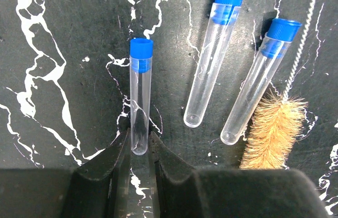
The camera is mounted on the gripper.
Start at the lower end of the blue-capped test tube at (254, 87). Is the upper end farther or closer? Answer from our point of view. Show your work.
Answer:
Ends: upper (289, 19); lower (225, 143)
Axis, lower to upper (right, down, forward): (0.19, -0.80, -0.58)
Result: Closer.
